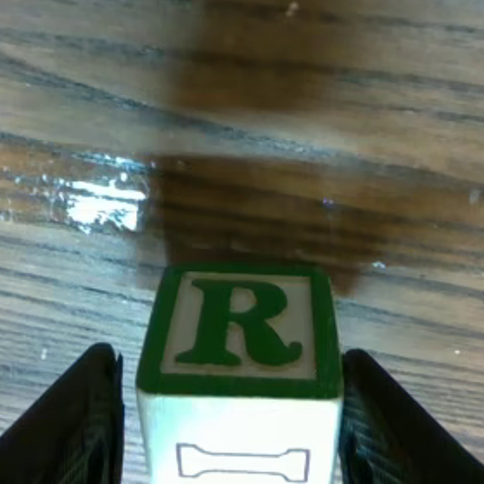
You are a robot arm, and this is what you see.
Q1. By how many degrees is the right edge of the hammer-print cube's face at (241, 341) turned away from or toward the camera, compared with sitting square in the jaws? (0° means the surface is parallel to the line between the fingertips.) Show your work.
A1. Normal (right, down, forward): (-0.01, -0.77, -0.63)
Line between the fingertips: (1.00, 0.01, -0.01)
Result: 0 degrees

